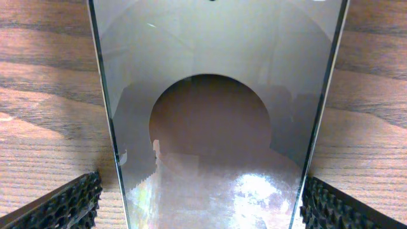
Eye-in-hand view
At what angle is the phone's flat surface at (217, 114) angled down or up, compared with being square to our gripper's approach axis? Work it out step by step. Normal (right, down, forward): x=-0.04, y=0.36, z=-0.93
Fingers: x=0.01, y=-0.44, z=0.90
Result: 5° up
